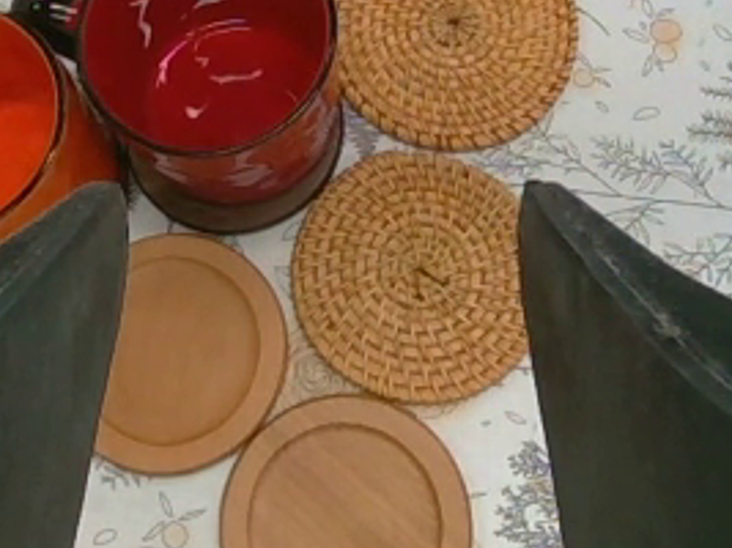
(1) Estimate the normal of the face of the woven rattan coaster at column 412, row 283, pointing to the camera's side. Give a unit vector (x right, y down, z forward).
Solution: (-0.01, -0.20, -0.98)
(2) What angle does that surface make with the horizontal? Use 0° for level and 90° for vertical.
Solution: 0°
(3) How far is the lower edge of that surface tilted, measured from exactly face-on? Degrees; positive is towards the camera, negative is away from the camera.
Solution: 11
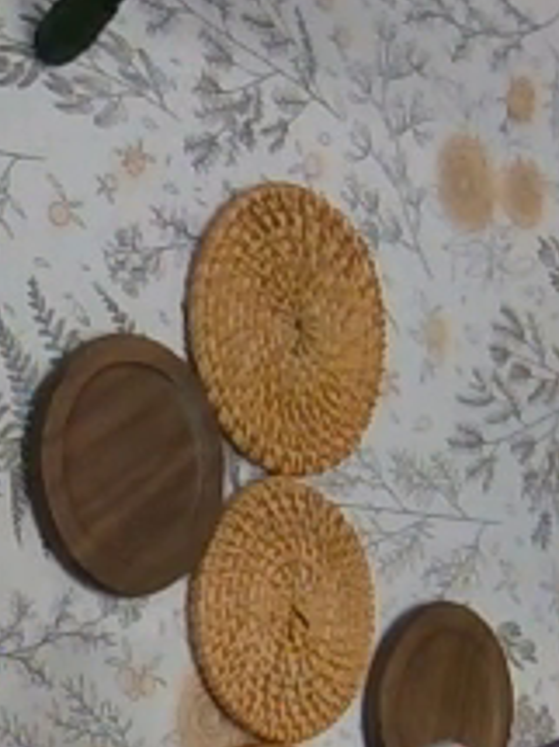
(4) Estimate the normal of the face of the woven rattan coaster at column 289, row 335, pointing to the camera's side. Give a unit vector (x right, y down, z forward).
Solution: (0.78, -0.17, -0.61)
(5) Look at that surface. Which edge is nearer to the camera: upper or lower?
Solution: The lower edge
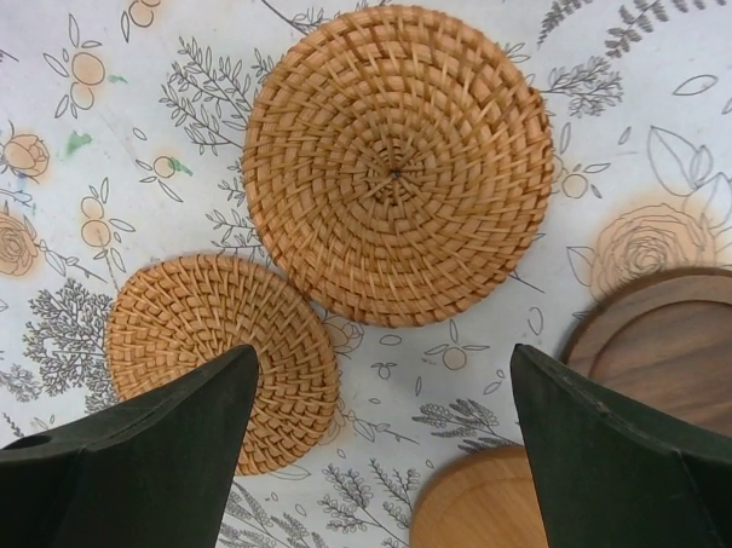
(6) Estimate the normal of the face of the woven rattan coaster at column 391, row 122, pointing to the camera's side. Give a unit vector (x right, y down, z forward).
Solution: (-0.19, 0.22, -0.96)
